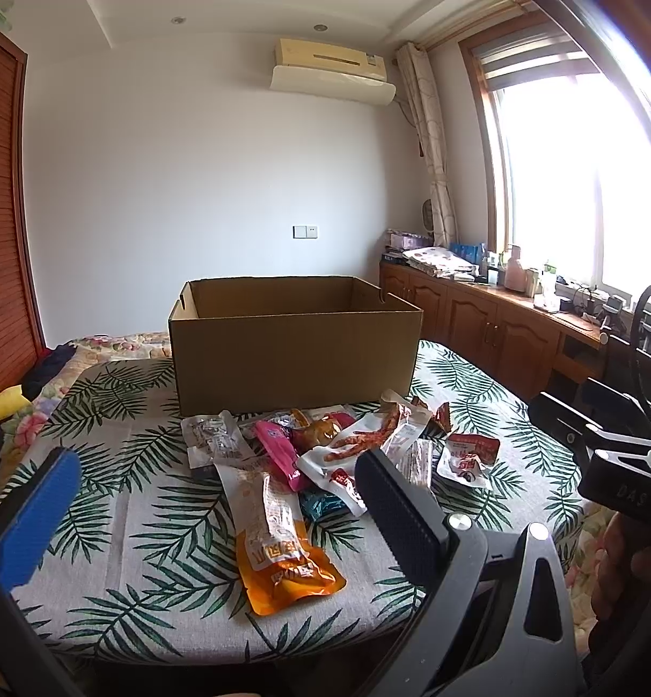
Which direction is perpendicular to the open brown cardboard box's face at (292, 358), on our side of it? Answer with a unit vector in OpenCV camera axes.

(0.30, 0.41, -0.86)

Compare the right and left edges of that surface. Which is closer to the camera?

the left edge

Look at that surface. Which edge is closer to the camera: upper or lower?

the upper edge

